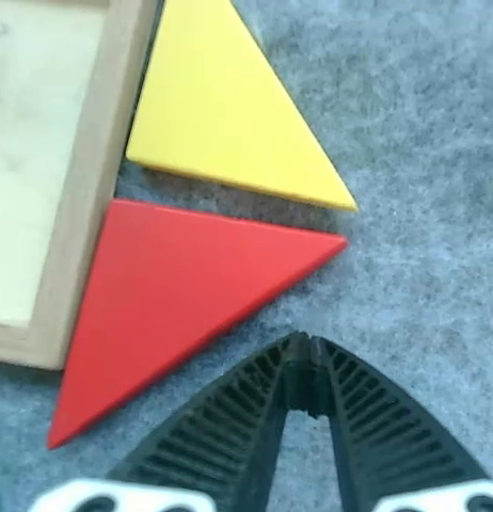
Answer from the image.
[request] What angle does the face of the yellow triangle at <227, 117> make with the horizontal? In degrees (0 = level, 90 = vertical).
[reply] 3 degrees
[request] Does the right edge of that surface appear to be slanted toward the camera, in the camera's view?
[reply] yes
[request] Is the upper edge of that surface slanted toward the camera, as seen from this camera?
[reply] no
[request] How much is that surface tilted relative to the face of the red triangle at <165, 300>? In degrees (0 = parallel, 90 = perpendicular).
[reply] 3 degrees
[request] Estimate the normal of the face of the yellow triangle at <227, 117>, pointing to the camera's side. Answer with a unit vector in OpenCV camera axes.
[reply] x=-0.25, y=-0.12, z=-0.96
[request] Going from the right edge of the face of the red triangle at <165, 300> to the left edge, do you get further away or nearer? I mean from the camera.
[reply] further away
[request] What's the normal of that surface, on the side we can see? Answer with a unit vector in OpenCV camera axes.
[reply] x=-0.20, y=-0.14, z=-0.97
